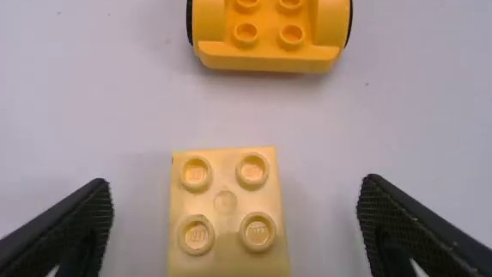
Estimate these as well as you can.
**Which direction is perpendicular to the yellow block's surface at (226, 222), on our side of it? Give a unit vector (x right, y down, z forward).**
(0.04, -0.31, -0.95)

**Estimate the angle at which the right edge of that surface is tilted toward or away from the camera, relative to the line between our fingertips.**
1° away

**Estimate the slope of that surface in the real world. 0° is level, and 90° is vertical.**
2°

